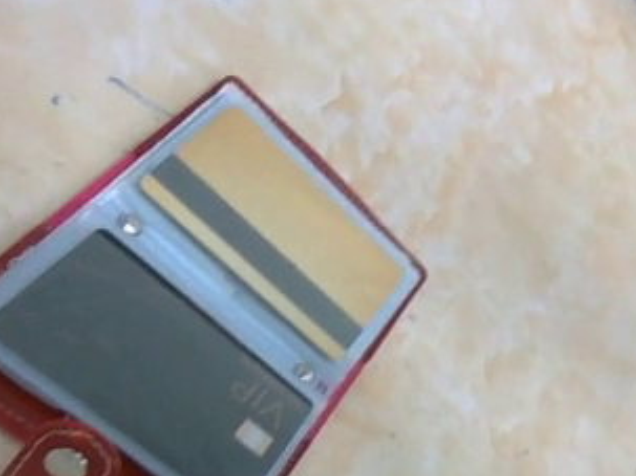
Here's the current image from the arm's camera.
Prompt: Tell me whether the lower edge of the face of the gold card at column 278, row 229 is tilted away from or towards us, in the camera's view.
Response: Towards us.

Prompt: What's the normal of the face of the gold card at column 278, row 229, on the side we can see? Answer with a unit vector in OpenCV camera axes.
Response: (0.47, -0.39, -0.79)

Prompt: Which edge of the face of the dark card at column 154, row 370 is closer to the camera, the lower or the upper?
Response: The lower edge.

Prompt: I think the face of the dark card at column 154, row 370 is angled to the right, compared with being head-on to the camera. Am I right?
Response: Yes.

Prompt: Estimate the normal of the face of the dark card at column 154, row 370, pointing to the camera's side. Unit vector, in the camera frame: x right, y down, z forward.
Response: (0.53, -0.48, -0.70)

